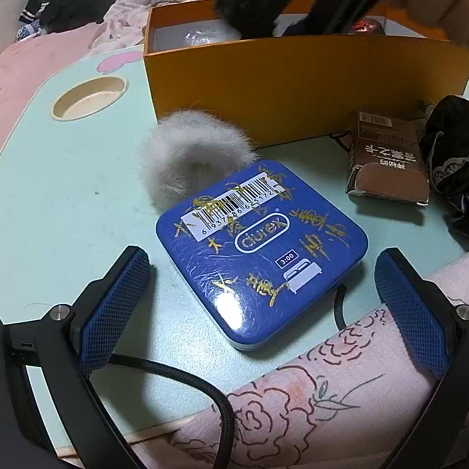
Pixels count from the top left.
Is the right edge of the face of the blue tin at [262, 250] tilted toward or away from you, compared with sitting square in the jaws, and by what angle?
0°
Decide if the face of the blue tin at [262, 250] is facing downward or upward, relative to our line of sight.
up
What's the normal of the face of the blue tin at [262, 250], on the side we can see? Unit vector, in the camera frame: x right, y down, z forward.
(-0.06, -0.51, -0.86)
